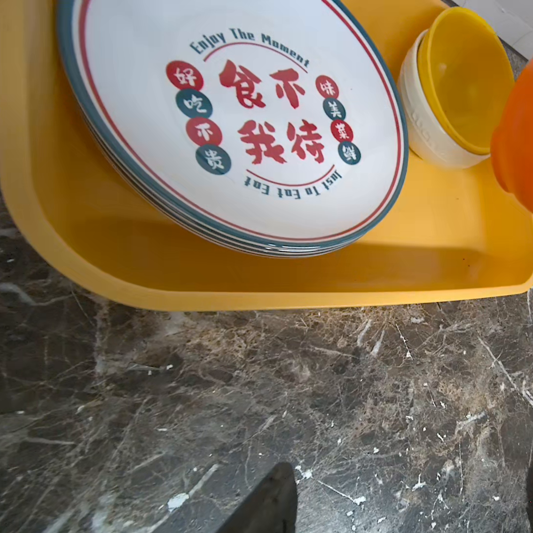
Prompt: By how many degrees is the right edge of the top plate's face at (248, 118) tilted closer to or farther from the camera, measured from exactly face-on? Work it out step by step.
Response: Normal (right, down, forward): (0.22, -0.25, -0.94)
Result: 16 degrees farther

